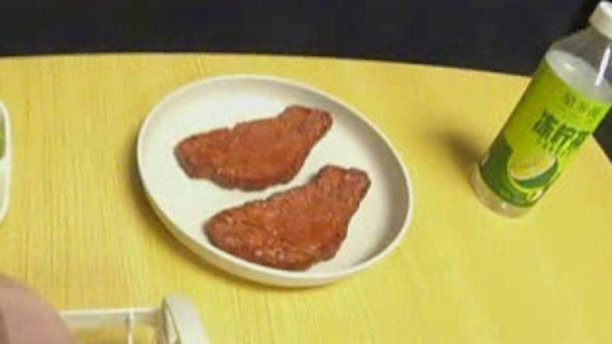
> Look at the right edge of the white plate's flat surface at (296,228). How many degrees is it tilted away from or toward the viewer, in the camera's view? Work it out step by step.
Normal (right, down, forward): (0.26, -0.66, -0.71)
Result: Away by 18 degrees
